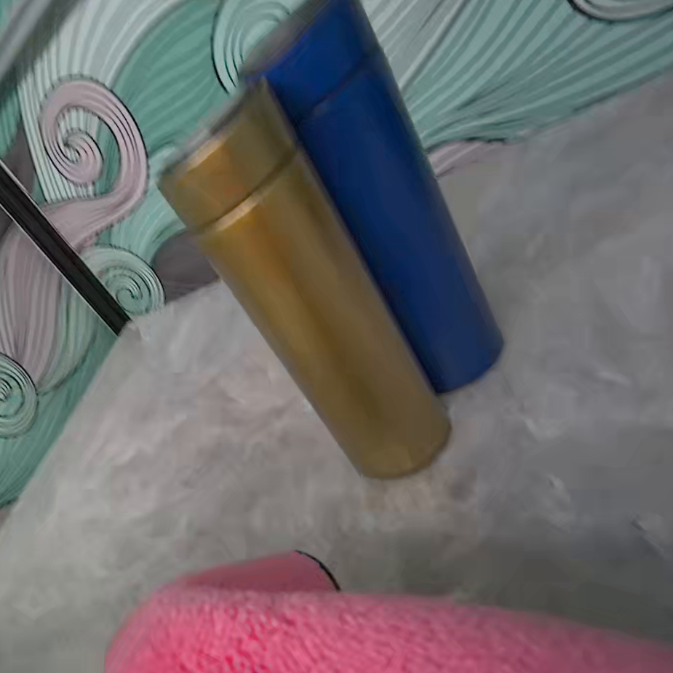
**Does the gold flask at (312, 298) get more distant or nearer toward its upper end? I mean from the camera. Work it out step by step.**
Ends: upper (208, 122); lower (415, 471)
Axis, lower to upper (right, down, forward): [-0.44, -0.72, -0.54]
Result: Nearer

